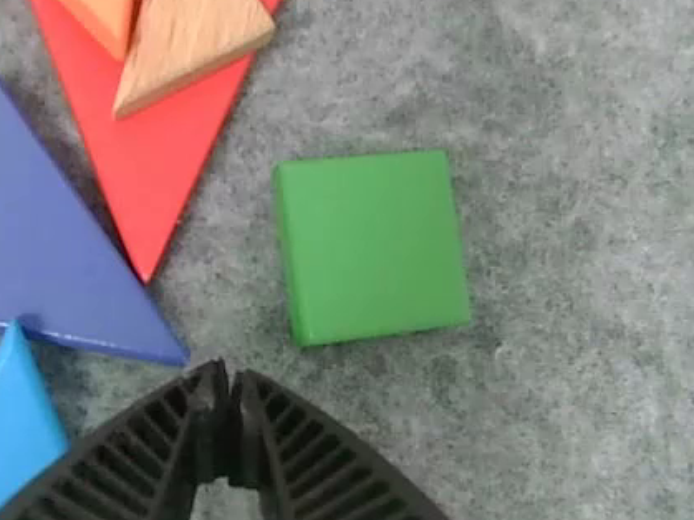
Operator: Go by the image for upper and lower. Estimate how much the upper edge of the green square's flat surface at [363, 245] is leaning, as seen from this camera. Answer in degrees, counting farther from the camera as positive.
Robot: 9
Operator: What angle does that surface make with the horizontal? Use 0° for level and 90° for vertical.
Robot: 0 degrees
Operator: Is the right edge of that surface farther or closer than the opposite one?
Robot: Farther
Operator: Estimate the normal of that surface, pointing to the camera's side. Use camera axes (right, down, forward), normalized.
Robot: (0.30, -0.14, -0.95)
